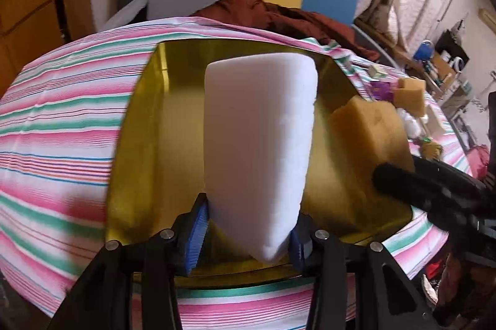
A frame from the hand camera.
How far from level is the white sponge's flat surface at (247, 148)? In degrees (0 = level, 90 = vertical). 71°
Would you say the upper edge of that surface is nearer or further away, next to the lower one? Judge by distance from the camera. Nearer
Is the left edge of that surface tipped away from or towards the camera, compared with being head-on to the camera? Away from the camera
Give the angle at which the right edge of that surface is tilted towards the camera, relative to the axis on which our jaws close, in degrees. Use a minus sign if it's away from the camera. 53
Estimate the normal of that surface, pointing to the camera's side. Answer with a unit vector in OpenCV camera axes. x=-0.77, y=0.17, z=-0.61
